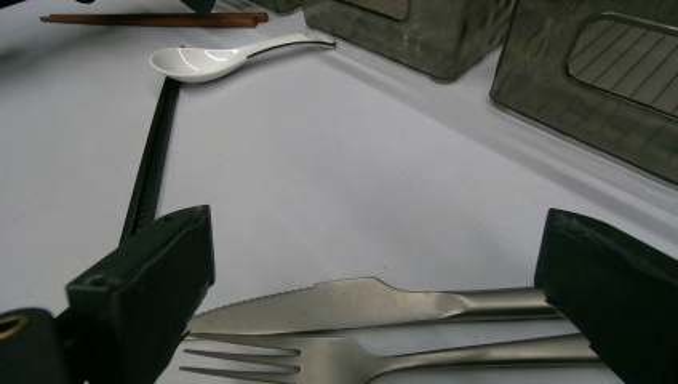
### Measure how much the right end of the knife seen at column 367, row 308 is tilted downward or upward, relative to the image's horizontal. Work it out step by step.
Ends: right column 555, row 300; left column 190, row 315
Result: Upward by 2 degrees.

